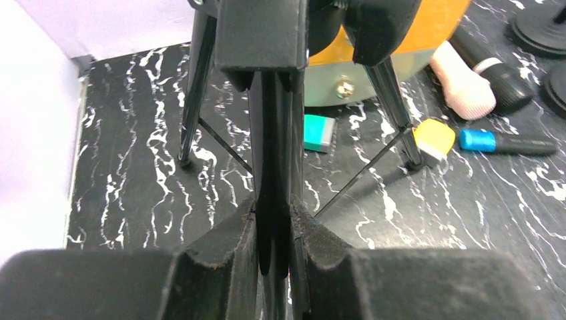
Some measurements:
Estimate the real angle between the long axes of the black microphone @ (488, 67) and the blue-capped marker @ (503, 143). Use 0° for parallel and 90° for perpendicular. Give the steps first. Ends: left (452, 31); right (527, 104)
Axis, right to left (right, down, forward): [-0.22, -0.79, 0.57]
Other ends: right (557, 148); left (458, 138)
Other axis, left to right: [0.99, 0.10, -0.06]
Result: 70°.
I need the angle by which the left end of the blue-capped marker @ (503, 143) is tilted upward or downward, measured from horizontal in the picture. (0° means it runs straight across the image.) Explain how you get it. Ends: left (458, 138); right (557, 148)
Result: Upward by 5°.
